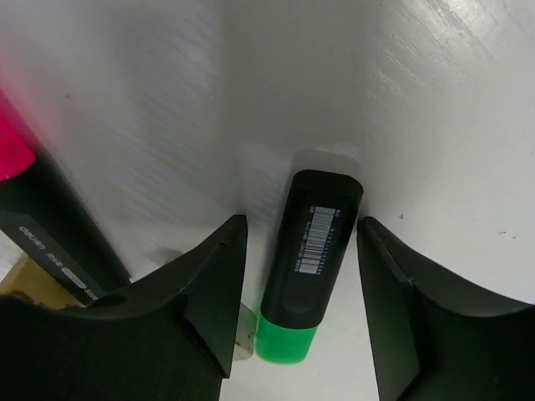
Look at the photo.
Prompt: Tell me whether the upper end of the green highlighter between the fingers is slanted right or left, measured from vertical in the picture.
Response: right

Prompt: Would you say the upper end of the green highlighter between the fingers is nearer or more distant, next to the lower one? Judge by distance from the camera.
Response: nearer

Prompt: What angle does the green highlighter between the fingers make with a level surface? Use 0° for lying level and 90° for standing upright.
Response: 6 deg

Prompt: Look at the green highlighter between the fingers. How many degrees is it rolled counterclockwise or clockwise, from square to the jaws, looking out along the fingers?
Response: clockwise by 12 deg

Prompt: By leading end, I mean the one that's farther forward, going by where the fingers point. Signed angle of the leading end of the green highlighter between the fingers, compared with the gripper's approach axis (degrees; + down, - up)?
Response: -73

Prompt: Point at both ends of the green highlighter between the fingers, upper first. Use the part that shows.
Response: (x=331, y=171) and (x=277, y=364)

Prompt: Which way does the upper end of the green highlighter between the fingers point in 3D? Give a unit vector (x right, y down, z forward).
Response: [0.14, -0.78, -0.61]

